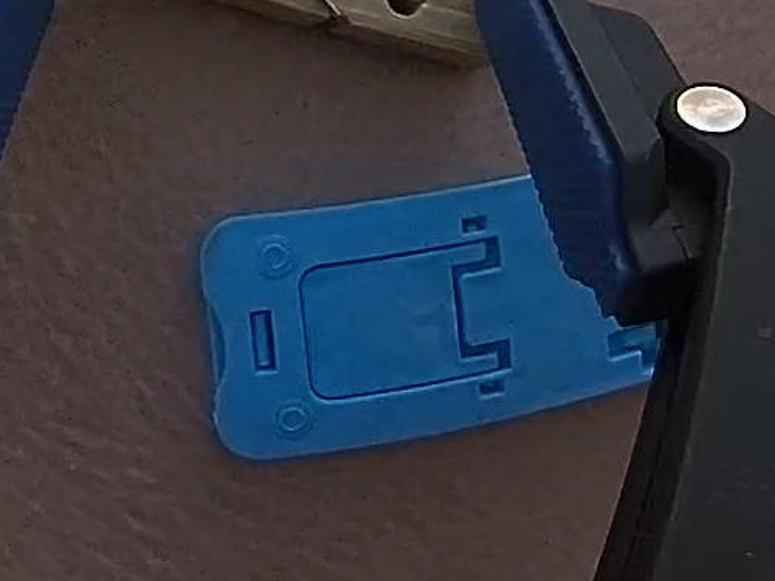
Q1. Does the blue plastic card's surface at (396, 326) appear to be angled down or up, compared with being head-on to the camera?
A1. Down

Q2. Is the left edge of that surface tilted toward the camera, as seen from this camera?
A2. Yep

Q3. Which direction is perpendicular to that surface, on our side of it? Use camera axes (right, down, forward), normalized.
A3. x=0.21, y=0.18, z=-0.96

